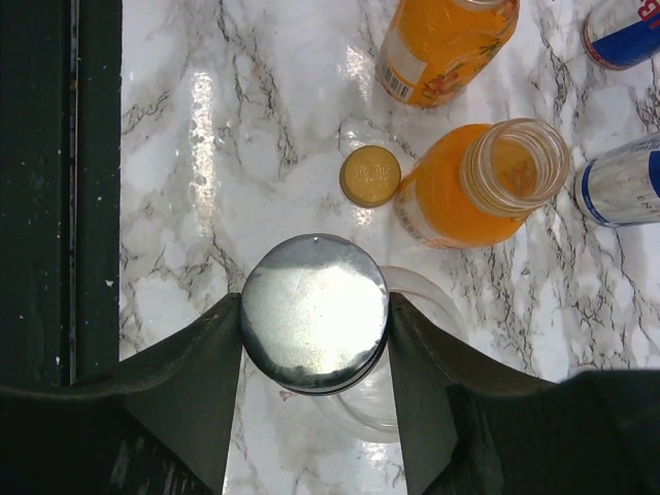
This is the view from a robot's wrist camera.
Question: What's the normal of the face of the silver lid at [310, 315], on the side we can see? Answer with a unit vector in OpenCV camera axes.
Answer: [-0.06, -0.29, -0.95]

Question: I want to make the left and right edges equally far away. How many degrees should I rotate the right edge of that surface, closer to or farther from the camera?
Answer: Turn it farther from the camera by 6 degrees.

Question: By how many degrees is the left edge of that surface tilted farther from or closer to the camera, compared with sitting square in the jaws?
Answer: Farther by 3 degrees.

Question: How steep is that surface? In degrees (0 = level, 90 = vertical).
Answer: 15 degrees.

